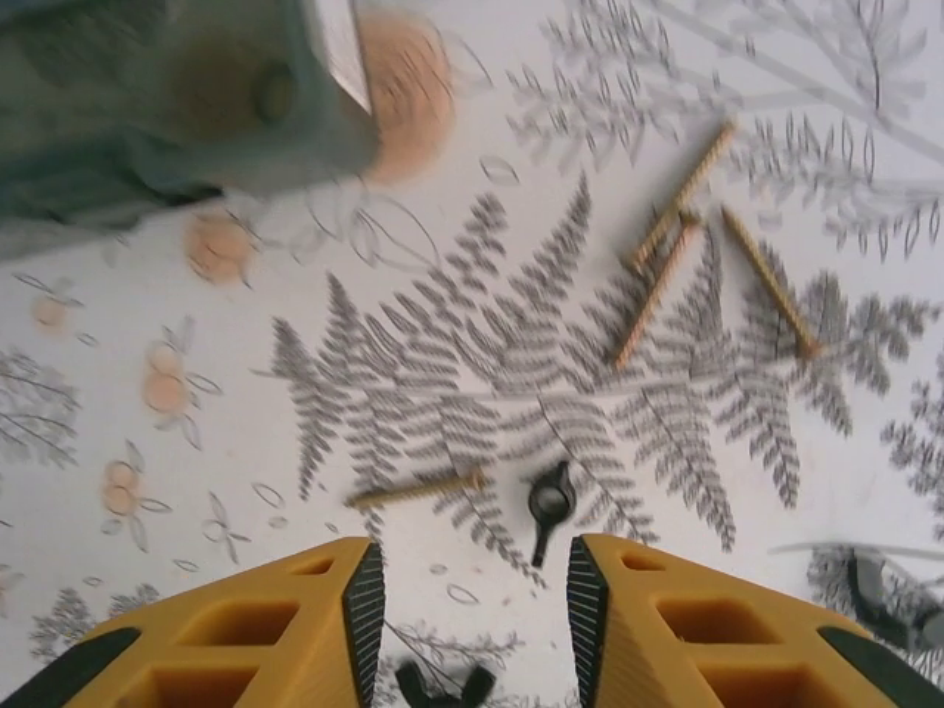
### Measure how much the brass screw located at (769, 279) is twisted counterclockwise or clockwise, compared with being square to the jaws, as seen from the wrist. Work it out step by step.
Ends: upper (724, 205); lower (816, 356)
Axis, lower to upper (right, down, forward): x=-0.51, y=-0.86, z=0.04
Fingers: x=0.00, y=-0.44, z=0.90
Result: counterclockwise by 34°

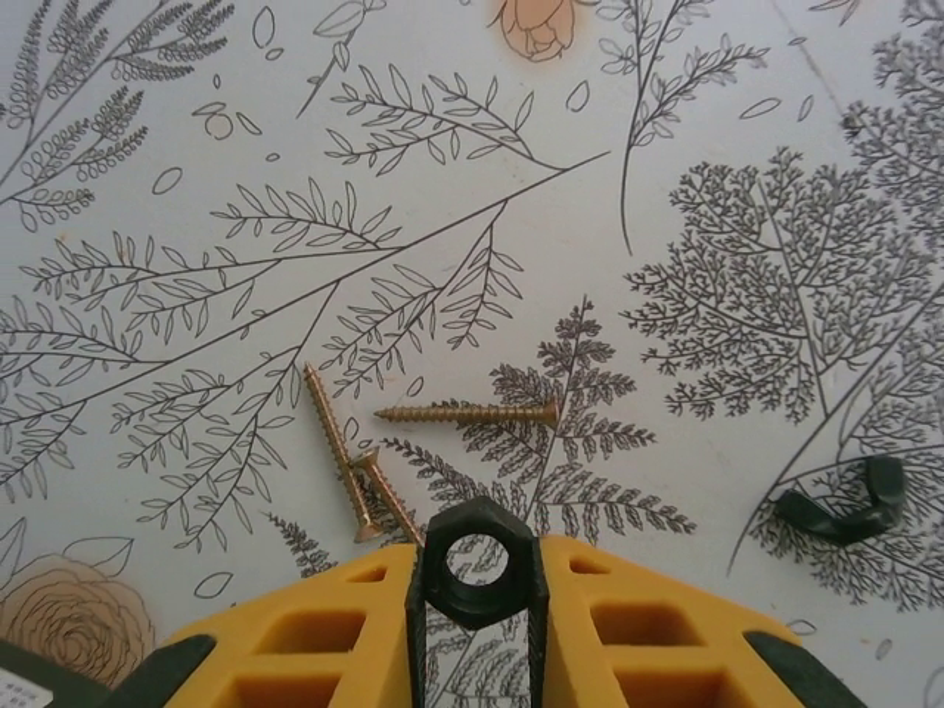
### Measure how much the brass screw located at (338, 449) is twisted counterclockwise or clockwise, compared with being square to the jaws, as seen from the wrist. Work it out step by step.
Ends: upper (306, 363); lower (371, 538)
Axis, lower to upper (right, down, forward): x=-0.36, y=-0.93, z=0.05
Fingers: x=0.00, y=-0.43, z=0.90
Result: counterclockwise by 22°

